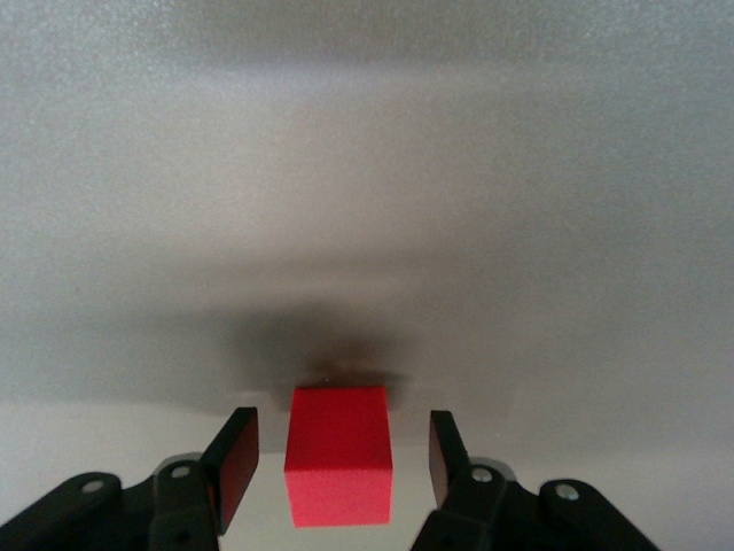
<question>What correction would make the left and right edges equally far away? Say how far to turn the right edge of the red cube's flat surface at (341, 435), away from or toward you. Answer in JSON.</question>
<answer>{"turn": "away", "degrees": 4}</answer>
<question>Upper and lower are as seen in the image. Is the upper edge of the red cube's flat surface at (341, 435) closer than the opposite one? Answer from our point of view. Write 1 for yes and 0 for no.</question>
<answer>0</answer>
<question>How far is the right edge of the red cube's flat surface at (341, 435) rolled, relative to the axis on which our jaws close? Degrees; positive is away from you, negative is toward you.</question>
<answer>1</answer>
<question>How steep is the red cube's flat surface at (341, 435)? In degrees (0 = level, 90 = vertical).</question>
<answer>86°.</answer>
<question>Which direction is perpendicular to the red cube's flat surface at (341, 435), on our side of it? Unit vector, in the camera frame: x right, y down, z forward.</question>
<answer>[-0.01, -0.79, -0.61]</answer>
